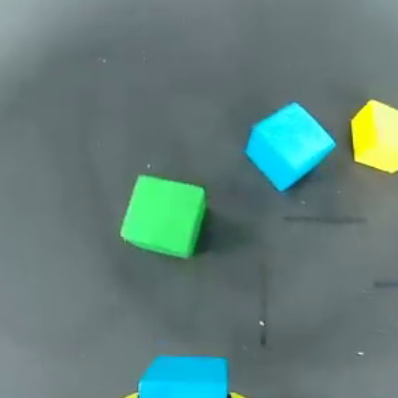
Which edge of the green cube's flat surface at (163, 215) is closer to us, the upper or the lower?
the lower edge

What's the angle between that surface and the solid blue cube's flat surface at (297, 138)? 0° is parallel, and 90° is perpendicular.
1 deg

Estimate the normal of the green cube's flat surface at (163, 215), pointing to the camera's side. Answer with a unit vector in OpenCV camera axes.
[-0.03, -0.27, -0.96]

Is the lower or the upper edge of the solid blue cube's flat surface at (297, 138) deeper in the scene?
the upper edge

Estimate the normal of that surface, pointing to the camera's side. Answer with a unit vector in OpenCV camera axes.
[-0.05, -0.26, -0.96]

